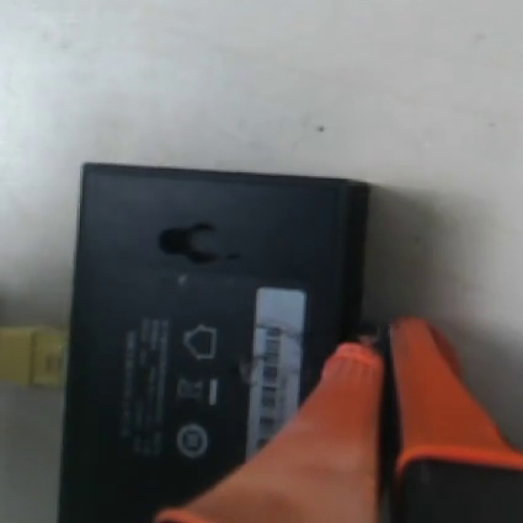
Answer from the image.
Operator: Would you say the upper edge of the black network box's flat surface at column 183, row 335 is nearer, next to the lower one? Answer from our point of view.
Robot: yes
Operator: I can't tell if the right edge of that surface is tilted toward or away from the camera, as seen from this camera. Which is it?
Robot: toward
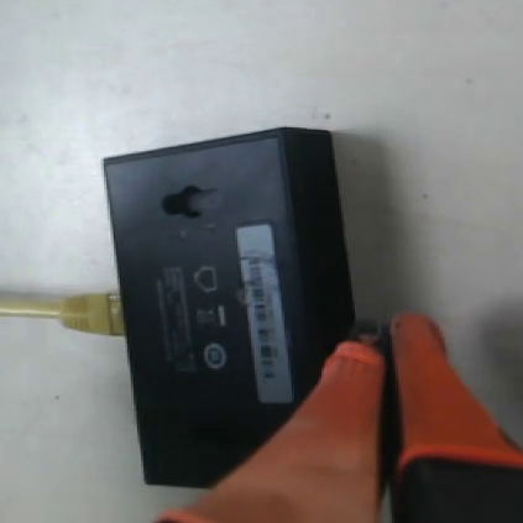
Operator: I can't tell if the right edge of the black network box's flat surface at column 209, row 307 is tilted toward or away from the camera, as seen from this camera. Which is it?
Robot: toward
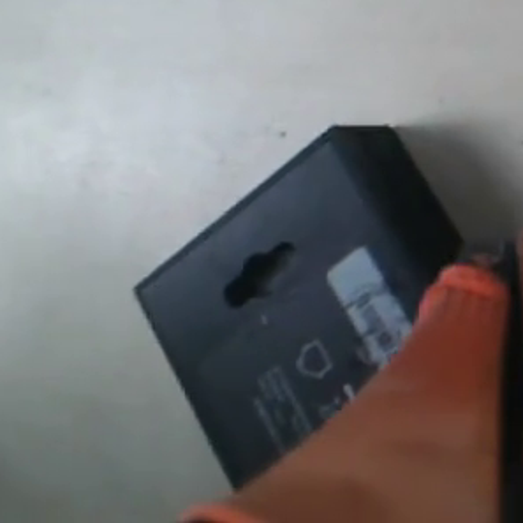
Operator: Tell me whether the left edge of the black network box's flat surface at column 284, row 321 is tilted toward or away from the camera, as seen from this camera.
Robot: away
